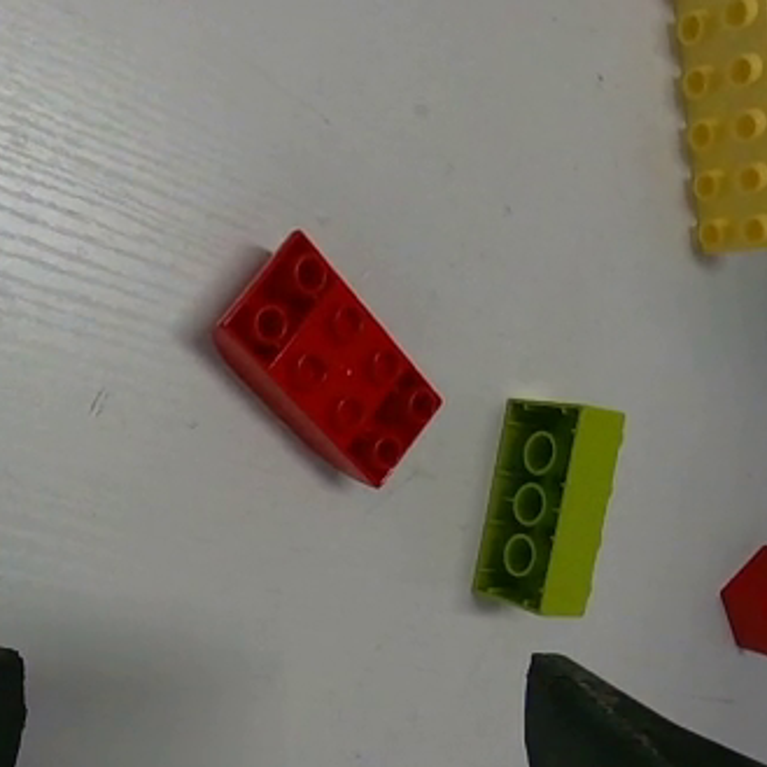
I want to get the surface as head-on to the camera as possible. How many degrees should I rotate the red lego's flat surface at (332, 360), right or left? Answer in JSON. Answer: {"turn": "left", "degrees": 31}
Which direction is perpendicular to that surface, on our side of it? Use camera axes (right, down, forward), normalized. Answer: x=0.56, y=0.08, z=-0.83
